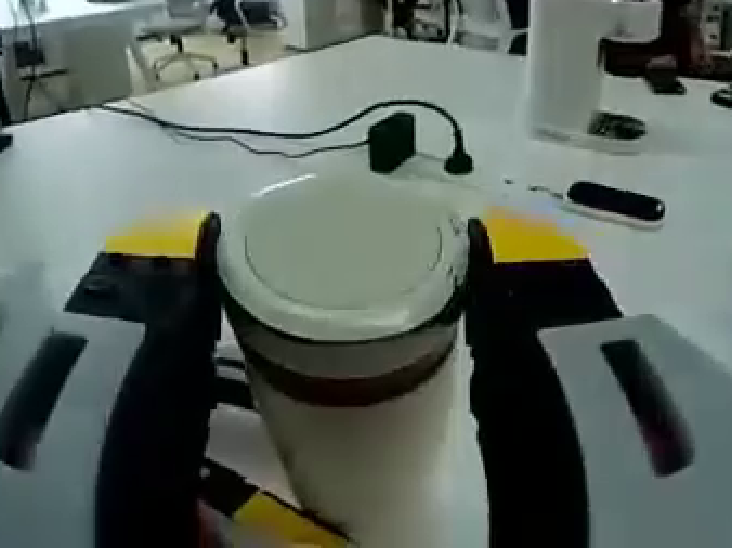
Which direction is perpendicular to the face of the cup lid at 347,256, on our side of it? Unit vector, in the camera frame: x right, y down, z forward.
x=0.06, y=-0.58, z=-0.81

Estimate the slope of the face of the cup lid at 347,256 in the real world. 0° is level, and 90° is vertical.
13 degrees.

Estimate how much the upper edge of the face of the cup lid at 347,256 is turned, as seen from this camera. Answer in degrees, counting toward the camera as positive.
-38

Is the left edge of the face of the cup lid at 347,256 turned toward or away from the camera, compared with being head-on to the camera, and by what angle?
Toward by 2 degrees.

